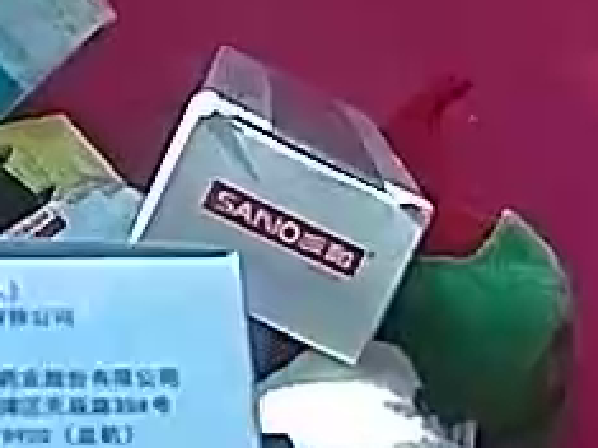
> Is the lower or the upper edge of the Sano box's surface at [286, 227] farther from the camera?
lower
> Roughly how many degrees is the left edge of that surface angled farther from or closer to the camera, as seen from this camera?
0°
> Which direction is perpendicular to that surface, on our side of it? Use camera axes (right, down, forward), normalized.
[0.00, 0.26, -0.96]
